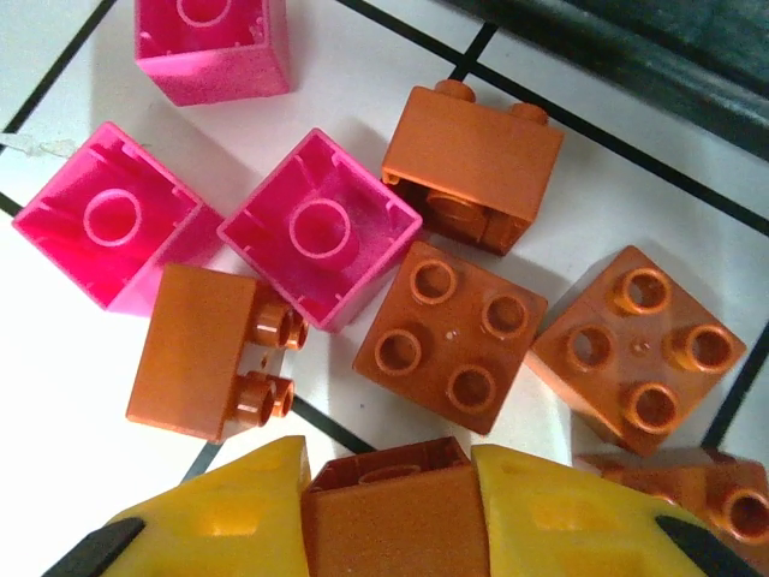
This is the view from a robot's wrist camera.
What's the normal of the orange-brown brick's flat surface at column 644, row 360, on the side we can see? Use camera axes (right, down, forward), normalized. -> x=-0.05, y=-0.17, z=-0.98
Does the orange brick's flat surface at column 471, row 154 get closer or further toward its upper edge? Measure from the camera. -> Further.
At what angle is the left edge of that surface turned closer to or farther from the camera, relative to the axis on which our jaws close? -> Farther by 3°.
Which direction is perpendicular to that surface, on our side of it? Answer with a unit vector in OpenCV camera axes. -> x=-0.07, y=-0.17, z=-0.98
